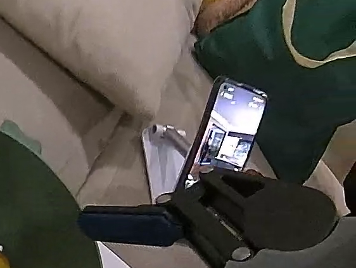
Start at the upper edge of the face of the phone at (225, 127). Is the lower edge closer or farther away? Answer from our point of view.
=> farther away
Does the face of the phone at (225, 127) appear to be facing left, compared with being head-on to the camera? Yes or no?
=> no
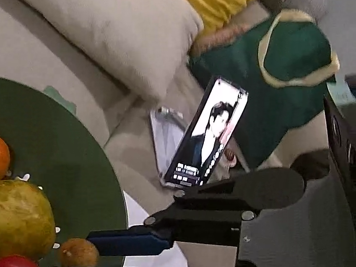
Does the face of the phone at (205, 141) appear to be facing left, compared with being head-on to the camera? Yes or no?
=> no
